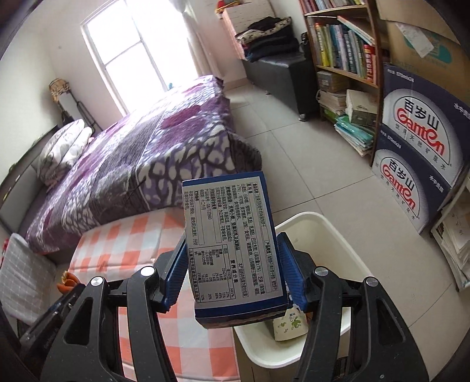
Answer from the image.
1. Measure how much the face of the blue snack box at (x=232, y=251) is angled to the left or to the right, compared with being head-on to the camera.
1 degree right
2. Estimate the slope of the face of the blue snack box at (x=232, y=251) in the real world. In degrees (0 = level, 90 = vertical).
27 degrees
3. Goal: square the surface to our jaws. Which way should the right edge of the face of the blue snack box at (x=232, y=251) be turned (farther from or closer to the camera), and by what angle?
turn it 1 degree closer to the camera
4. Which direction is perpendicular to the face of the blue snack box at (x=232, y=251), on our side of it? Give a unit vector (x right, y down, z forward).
x=0.03, y=-0.41, z=-0.91
